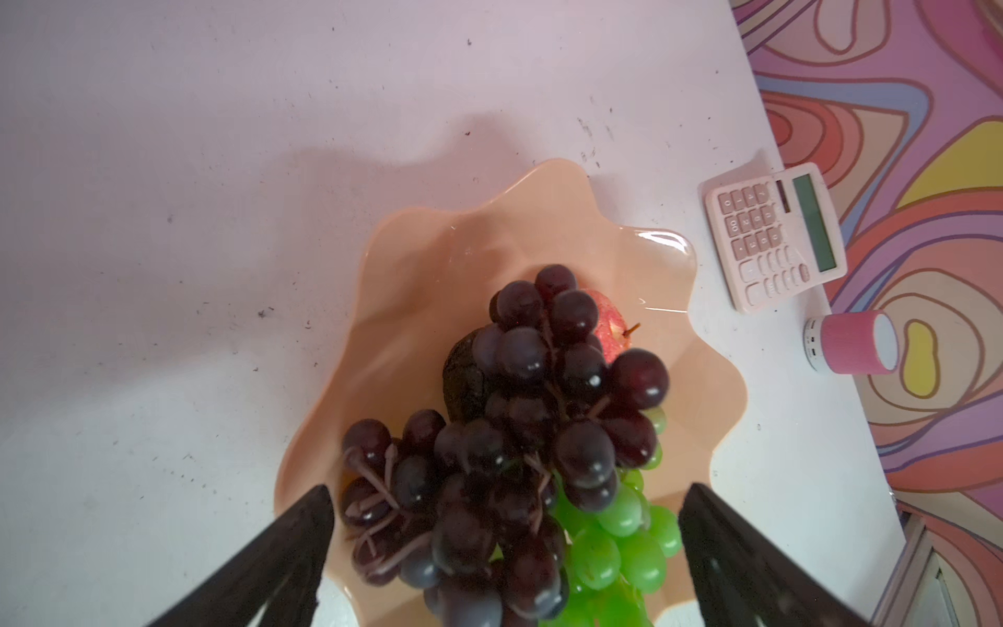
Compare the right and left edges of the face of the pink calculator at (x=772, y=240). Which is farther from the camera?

The right edge

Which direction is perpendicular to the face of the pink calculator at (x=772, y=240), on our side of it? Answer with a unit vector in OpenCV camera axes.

[0.30, -0.09, -0.95]

